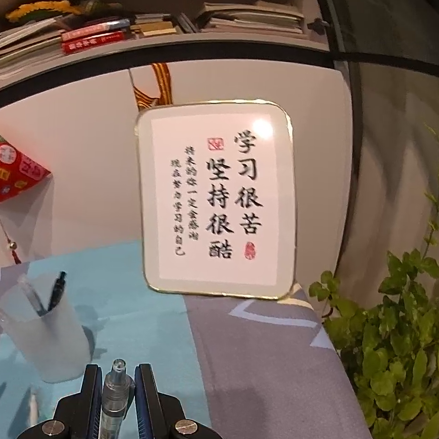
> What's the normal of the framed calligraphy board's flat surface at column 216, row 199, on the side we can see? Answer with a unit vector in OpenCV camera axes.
[-0.07, 0.02, -1.00]
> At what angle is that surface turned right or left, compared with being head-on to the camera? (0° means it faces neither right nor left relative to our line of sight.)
left by 4 deg
